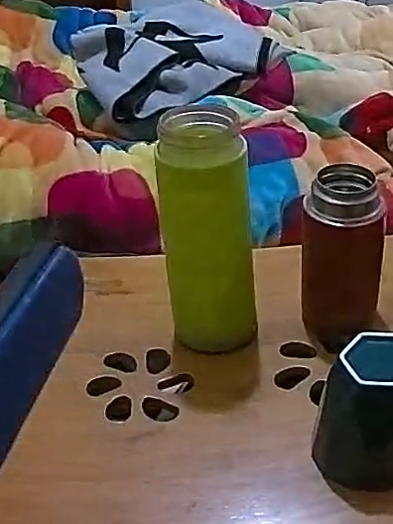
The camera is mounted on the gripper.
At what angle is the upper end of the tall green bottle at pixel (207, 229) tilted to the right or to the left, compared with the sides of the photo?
4° left
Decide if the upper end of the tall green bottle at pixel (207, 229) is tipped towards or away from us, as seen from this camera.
towards
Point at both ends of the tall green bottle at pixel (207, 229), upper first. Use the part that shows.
(200, 104) and (218, 353)
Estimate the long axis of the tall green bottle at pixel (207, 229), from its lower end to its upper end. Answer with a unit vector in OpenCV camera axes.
x=-0.06, y=-0.82, z=-0.57
